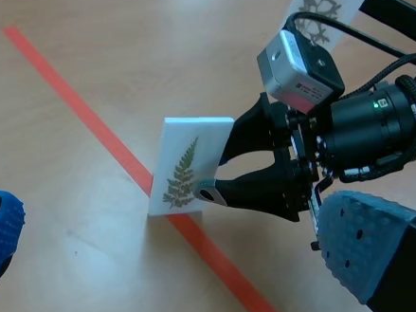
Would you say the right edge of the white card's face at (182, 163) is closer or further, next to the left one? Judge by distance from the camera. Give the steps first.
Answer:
Normal (right, down, forward): (0.30, 0.70, -0.64)
Result: Further.
